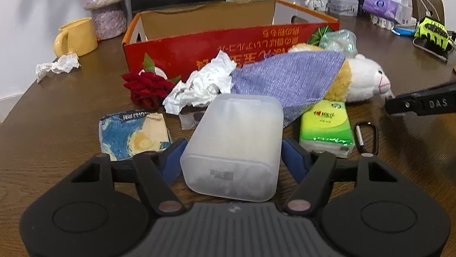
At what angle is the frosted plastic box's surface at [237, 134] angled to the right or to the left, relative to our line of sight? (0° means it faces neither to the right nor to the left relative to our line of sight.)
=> 1° left
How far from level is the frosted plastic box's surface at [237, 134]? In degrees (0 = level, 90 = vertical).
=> 1°
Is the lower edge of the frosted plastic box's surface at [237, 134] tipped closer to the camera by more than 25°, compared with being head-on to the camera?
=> yes
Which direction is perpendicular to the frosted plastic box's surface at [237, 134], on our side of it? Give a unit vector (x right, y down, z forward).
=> [-0.04, -0.74, -0.67]
